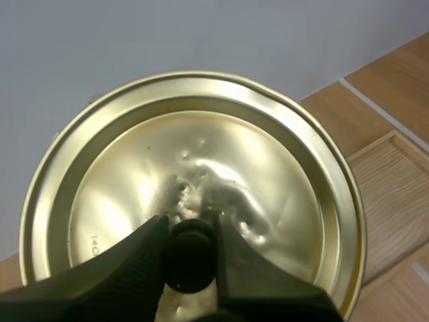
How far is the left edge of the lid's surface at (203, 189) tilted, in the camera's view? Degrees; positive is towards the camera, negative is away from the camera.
-3
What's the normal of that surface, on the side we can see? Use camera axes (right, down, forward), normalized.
x=0.00, y=-0.07, z=-1.00
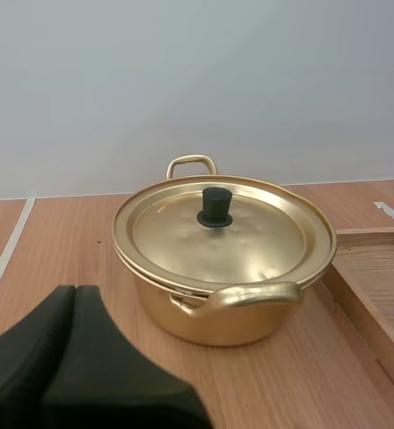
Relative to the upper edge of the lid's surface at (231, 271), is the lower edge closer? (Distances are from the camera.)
Yes.
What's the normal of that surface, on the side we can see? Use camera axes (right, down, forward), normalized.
x=0.04, y=-0.85, z=-0.52
